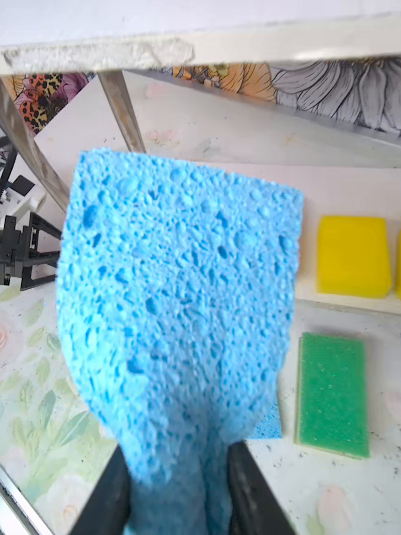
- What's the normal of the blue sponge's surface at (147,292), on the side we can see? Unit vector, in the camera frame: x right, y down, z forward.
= (0.18, -0.41, -0.90)
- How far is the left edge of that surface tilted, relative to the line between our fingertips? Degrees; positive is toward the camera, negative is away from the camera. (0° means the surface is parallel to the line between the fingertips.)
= 7
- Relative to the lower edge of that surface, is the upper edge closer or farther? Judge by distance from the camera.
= farther
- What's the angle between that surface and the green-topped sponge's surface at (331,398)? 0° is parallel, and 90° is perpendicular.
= 19 deg
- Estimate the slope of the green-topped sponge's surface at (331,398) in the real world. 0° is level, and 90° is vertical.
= 0 deg
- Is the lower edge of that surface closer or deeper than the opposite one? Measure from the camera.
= closer
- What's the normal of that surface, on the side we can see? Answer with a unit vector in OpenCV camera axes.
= (-0.15, -0.47, -0.87)
